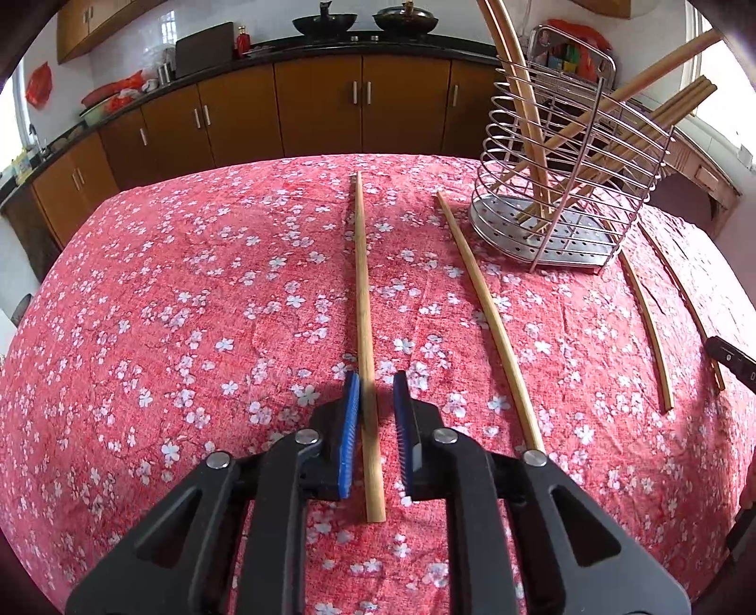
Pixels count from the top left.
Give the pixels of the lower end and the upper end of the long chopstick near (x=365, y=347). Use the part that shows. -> (x=376, y=522) and (x=357, y=171)
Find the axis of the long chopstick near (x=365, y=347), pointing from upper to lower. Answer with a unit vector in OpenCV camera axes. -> (0.07, 0.79, -0.61)
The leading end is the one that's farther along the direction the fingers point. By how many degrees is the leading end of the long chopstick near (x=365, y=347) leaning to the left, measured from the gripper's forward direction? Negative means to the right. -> 5
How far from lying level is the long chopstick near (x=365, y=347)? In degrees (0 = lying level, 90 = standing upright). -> 1 degree
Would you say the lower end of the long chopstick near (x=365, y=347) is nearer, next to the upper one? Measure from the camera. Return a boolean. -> True
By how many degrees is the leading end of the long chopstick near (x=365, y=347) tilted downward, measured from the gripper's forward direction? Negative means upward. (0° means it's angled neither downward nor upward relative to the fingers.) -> -37
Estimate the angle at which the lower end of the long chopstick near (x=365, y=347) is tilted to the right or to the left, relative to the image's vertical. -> Right by 3 degrees
